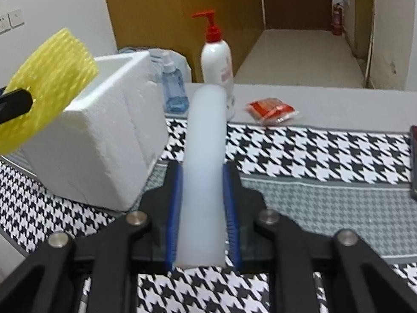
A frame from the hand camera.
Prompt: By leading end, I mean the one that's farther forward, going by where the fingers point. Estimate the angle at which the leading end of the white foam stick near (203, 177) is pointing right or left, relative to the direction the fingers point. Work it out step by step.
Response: Ends: upper (207, 84); lower (199, 269)
Axis, lower to upper (right, down, forward): x=0.03, y=-0.88, z=0.47
Fingers: x=-0.03, y=-0.46, z=0.89
Result: right by 3 degrees

